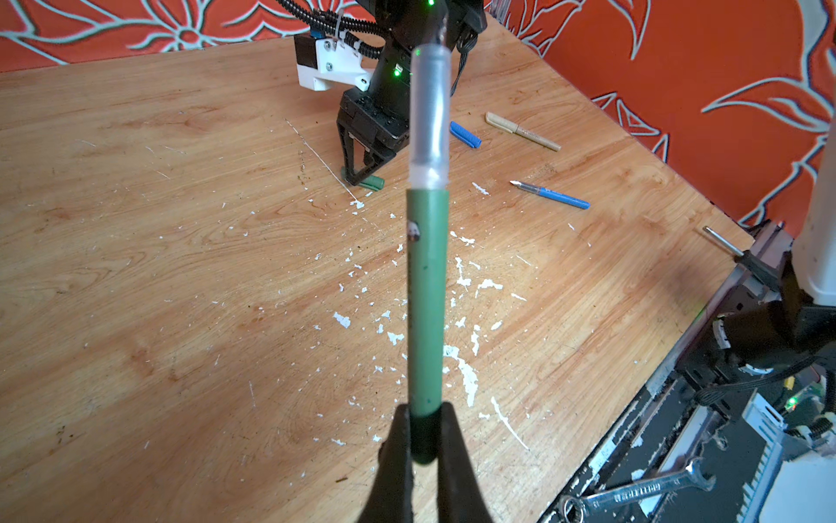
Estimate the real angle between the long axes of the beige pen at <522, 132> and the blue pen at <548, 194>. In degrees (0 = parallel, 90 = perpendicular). 6 degrees
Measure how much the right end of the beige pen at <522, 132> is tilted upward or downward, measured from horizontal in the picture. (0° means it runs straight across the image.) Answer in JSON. {"direction": "down", "degrees": 24}
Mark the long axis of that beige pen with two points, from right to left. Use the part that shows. <560, 149> and <485, 115>
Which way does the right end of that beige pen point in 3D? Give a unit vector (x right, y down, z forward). x=0.92, y=0.38, z=-0.01
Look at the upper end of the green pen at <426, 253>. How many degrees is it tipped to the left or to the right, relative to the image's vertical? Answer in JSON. {"direction": "right", "degrees": 1}
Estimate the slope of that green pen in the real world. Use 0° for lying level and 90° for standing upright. 38 degrees
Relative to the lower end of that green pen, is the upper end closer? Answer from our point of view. yes
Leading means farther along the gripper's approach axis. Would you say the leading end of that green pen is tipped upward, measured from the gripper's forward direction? yes
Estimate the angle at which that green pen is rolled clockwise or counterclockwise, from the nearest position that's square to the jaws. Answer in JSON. {"direction": "CW", "degrees": 1}
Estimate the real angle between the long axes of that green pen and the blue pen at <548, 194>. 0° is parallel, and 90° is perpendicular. 74 degrees
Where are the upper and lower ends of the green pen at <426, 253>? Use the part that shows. <429, 43> and <424, 463>
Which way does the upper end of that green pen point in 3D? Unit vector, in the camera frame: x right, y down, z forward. x=0.01, y=-0.99, z=-0.15
